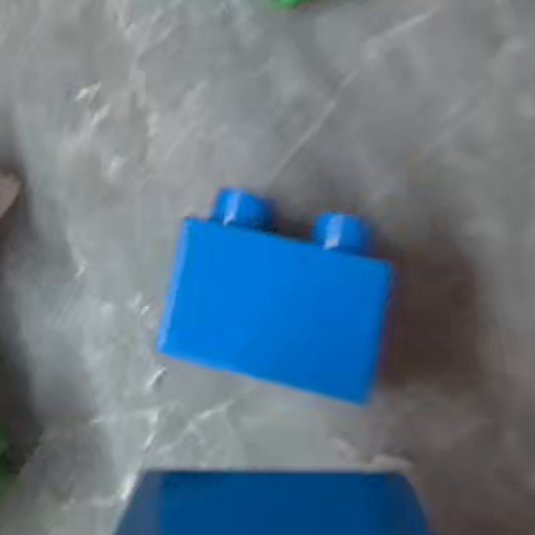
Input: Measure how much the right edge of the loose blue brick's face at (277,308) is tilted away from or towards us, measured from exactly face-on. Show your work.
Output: Normal (right, down, forward): (-0.05, -0.04, -1.00)
Result: towards by 2°
